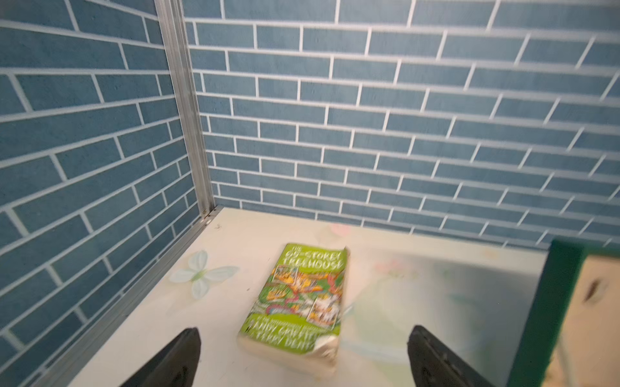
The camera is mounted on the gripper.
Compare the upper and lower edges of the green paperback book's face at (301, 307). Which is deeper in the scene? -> The upper edge.
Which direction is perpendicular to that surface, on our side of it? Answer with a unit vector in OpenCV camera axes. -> x=0.01, y=-0.91, z=-0.42
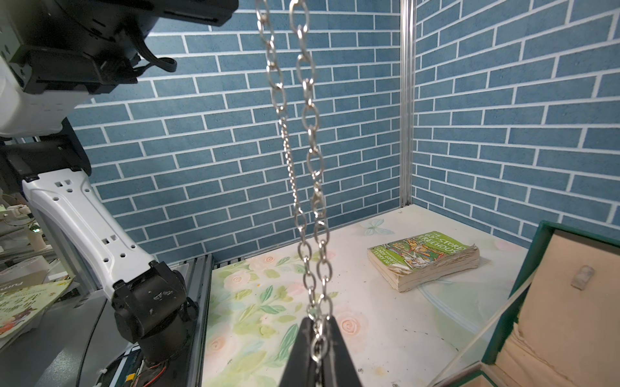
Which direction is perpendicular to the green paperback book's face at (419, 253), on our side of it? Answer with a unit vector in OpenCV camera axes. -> x=-0.13, y=-0.96, z=-0.26
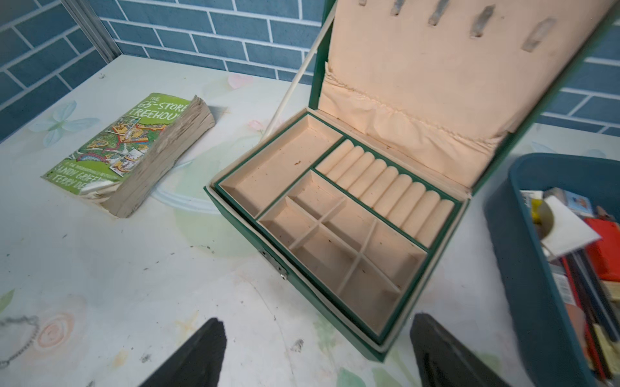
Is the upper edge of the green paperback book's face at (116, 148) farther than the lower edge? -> Yep.
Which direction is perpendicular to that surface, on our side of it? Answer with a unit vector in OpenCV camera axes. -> x=-0.06, y=-0.57, z=-0.82
